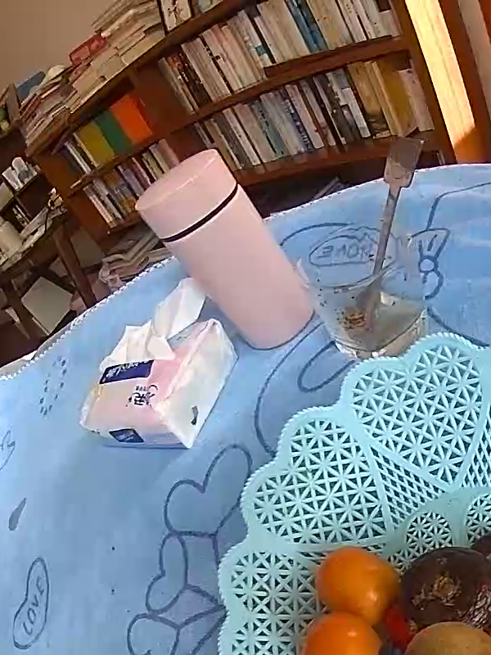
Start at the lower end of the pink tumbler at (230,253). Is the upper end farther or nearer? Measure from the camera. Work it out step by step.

Ends: upper (171,168); lower (291,339)
Axis, lower to upper (right, down, forward): [-0.52, -0.65, -0.56]
Result: Nearer

